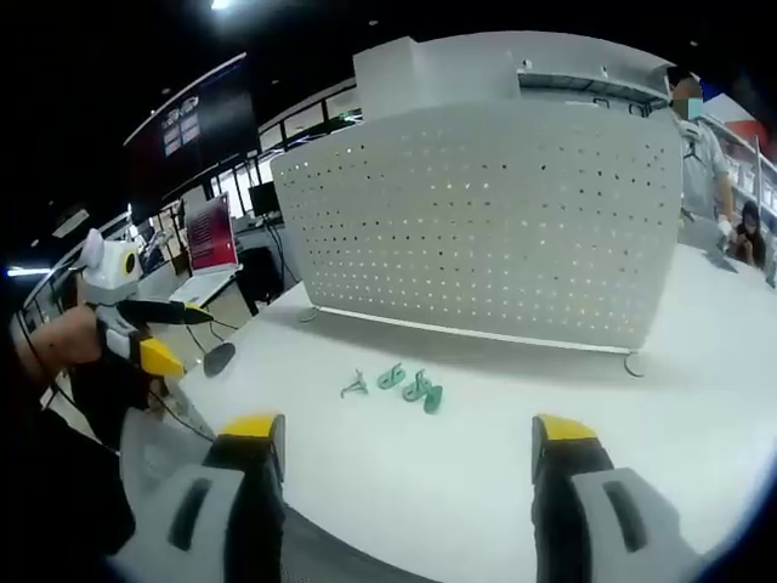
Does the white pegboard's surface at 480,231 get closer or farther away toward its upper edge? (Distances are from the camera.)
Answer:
Closer.
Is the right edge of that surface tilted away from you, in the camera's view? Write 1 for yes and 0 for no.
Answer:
0
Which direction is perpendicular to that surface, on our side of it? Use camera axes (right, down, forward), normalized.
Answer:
(-0.47, 0.50, -0.73)
